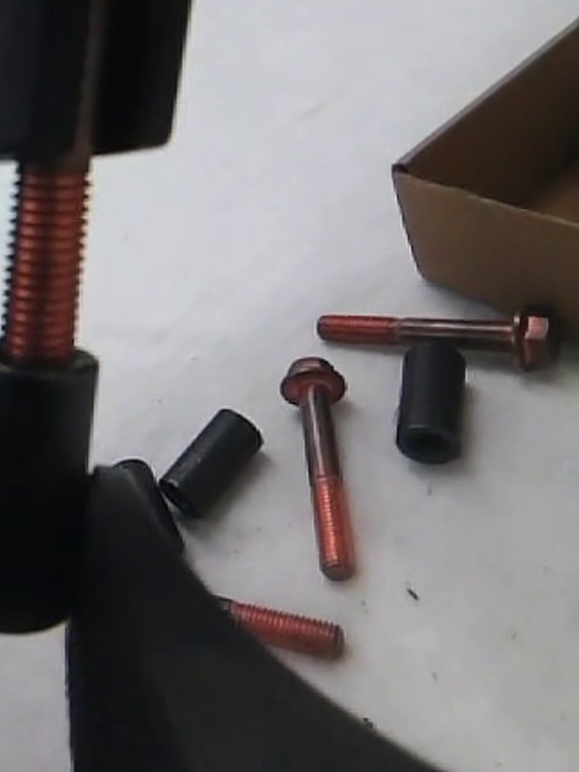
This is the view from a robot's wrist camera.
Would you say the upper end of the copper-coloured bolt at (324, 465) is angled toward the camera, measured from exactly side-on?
Nope
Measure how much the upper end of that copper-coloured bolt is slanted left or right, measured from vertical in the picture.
Left by 9°
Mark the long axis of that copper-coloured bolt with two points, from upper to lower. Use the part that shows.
(307, 358) and (341, 579)
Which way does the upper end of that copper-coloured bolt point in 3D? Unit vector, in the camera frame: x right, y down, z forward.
[-0.08, -0.76, 0.65]
